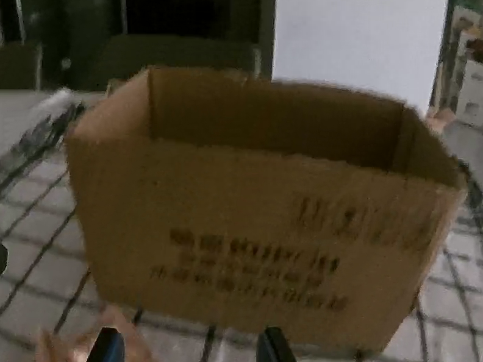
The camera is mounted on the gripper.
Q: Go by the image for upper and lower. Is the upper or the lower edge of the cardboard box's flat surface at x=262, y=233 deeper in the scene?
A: Lower
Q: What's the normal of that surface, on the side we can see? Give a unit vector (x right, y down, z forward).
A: (-0.17, 0.52, -0.83)
